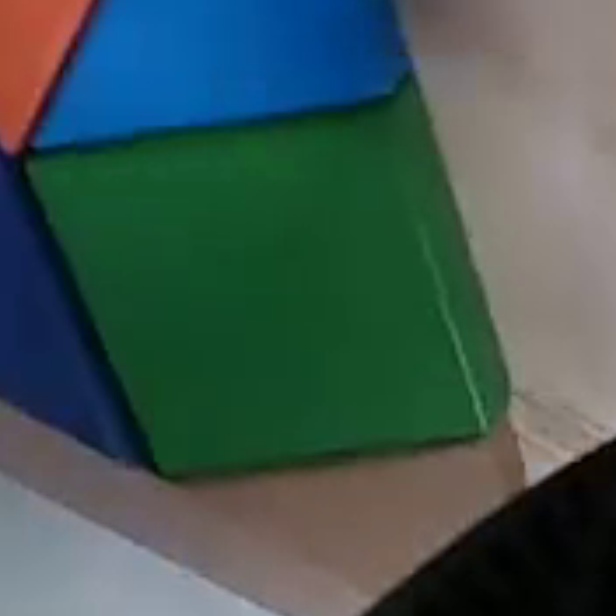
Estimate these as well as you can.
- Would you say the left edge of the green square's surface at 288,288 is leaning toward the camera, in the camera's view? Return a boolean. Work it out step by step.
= Normal (right, down, forward): (-0.31, 0.49, -0.82)
Result: False
